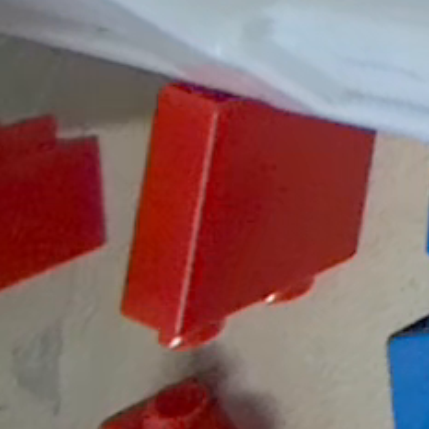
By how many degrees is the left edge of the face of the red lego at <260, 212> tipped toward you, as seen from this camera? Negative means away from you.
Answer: 36
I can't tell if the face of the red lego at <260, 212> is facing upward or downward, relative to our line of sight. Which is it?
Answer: down
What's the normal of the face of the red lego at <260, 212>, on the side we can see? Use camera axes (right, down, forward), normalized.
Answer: (0.54, 0.36, -0.76)
